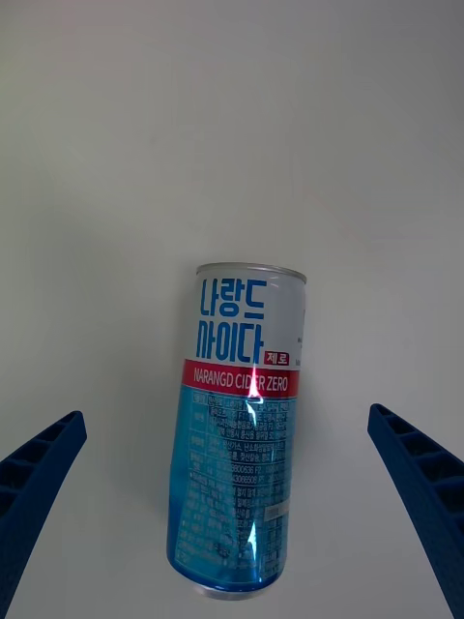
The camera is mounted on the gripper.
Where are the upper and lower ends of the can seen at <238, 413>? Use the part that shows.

<247, 263> and <226, 596>

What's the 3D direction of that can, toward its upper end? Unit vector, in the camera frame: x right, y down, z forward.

x=0.06, y=-0.99, z=0.08

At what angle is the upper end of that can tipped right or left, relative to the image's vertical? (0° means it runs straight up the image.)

4° right.

